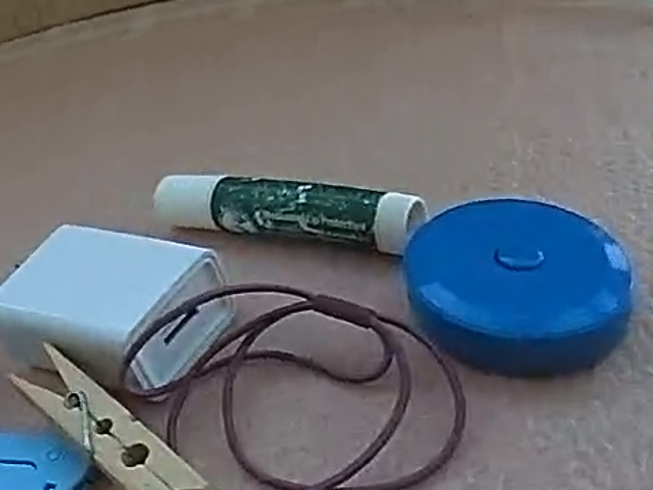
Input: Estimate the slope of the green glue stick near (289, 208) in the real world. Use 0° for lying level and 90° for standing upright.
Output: 0 degrees
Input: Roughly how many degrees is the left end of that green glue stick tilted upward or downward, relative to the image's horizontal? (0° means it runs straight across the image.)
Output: 7 degrees upward
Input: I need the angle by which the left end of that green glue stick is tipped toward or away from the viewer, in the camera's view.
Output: 30 degrees away from the viewer
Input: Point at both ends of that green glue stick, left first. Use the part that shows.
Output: (154, 197) and (424, 230)
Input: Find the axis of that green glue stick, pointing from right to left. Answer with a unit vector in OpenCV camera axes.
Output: x=-0.88, y=-0.14, z=0.45
